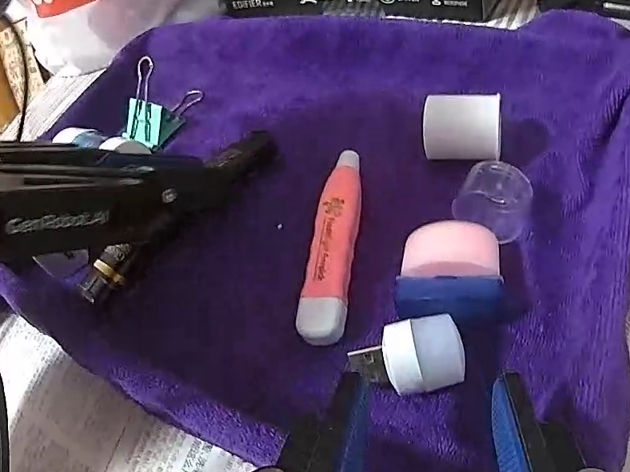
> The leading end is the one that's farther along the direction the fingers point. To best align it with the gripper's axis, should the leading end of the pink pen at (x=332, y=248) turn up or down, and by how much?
turn it 42 degrees down
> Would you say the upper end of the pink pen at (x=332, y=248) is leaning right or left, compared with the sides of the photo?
right
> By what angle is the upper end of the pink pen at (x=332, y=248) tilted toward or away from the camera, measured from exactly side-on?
35 degrees away
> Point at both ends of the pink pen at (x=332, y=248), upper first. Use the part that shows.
(x=351, y=150) and (x=317, y=346)
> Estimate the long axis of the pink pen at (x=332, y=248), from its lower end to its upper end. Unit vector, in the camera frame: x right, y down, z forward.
x=0.17, y=-0.80, z=0.57
